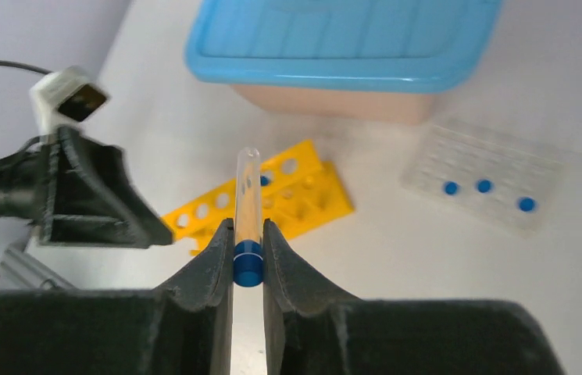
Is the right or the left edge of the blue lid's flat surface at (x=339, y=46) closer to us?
The right edge.
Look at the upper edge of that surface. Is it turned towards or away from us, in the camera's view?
Away from us.
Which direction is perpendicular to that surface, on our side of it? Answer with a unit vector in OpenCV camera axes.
x=-0.34, y=-0.31, z=-0.89
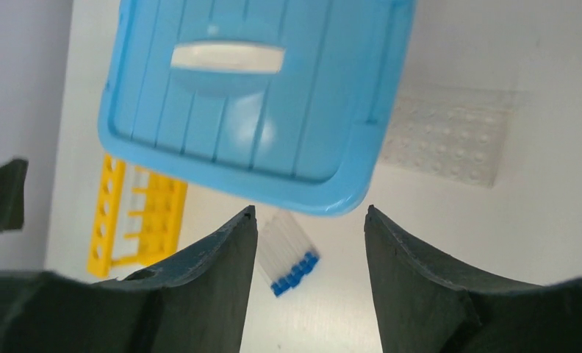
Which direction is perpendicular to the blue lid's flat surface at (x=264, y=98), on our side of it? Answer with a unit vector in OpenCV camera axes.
x=-0.49, y=-0.07, z=-0.87
